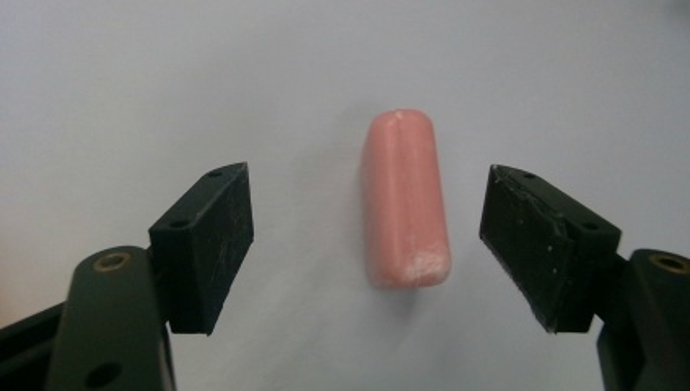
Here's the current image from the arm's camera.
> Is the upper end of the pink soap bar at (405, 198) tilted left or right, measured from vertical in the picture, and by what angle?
5° left
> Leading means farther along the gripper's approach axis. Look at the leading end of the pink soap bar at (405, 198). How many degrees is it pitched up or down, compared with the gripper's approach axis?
56° up
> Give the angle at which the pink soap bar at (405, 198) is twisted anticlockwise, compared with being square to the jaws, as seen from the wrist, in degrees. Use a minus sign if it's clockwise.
2
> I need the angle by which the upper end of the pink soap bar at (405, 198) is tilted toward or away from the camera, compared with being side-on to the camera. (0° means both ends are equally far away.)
16° away from the camera
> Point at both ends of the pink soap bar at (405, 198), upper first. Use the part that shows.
(397, 110) and (413, 286)
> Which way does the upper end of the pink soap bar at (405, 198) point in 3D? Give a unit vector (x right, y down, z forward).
x=-0.04, y=-0.96, z=0.28
